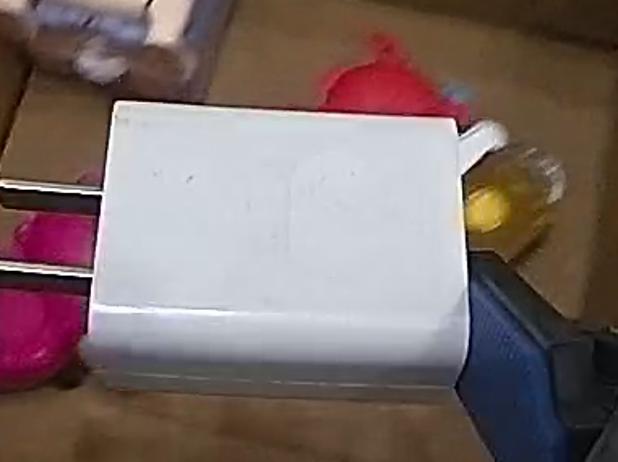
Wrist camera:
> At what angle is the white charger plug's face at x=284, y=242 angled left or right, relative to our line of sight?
2 degrees left
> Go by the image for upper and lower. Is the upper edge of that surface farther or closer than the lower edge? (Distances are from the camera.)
farther
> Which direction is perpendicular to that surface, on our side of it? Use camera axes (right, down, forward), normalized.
[-0.01, -0.46, -0.89]
